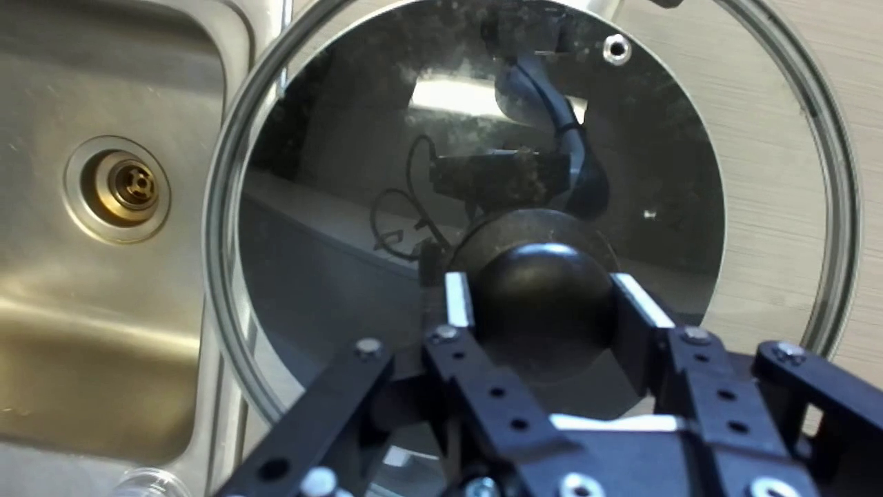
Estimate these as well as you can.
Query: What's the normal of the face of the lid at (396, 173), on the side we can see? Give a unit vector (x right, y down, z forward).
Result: [-0.06, 0.22, -0.97]
